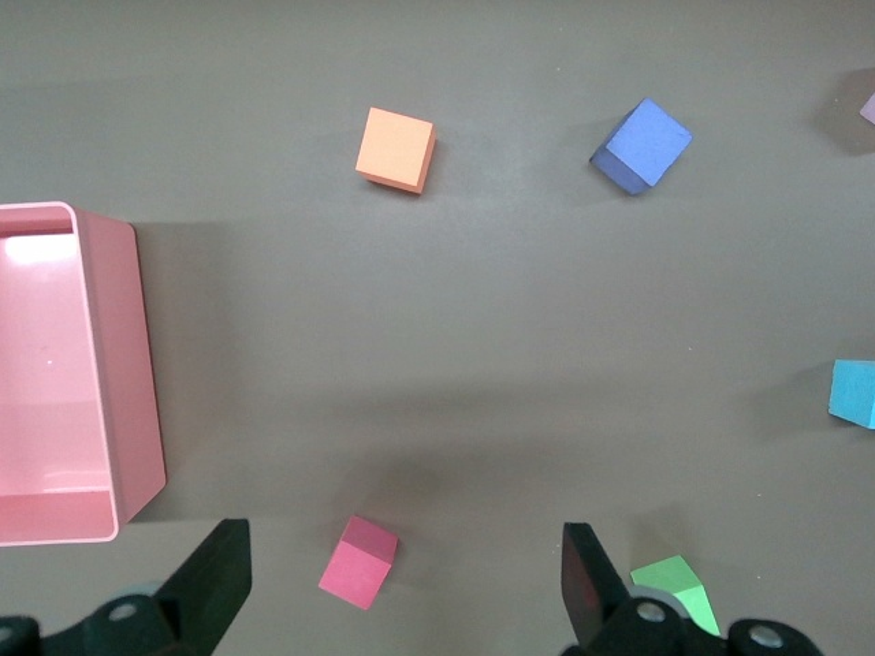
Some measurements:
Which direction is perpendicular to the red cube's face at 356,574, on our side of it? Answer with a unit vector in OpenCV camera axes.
[-0.09, 0.06, -0.99]
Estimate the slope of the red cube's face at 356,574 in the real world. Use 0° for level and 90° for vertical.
5°.
